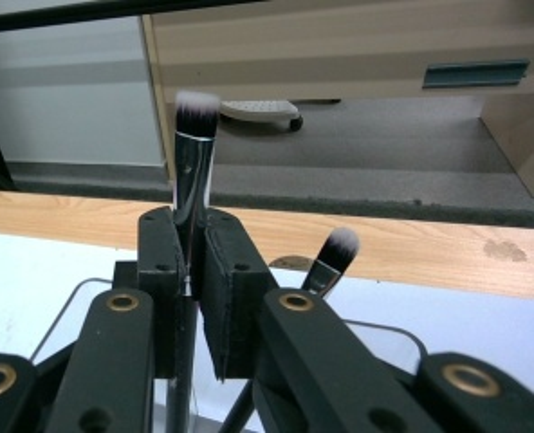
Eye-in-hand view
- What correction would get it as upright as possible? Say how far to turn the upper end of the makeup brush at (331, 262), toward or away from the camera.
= turn it toward the camera by 22 degrees
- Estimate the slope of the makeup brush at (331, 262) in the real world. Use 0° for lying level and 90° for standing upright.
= 60 degrees
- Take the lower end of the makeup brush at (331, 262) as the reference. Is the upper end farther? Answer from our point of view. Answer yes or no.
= no
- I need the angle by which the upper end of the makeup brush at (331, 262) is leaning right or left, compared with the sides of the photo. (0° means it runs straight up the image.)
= right by 33 degrees
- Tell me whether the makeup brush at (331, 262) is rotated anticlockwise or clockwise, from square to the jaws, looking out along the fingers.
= clockwise
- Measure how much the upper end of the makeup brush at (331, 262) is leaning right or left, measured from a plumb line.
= right by 22 degrees
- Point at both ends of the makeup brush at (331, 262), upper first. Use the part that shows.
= (352, 230) and (311, 294)
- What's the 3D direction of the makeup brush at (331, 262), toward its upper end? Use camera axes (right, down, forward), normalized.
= [0.43, -0.85, -0.30]
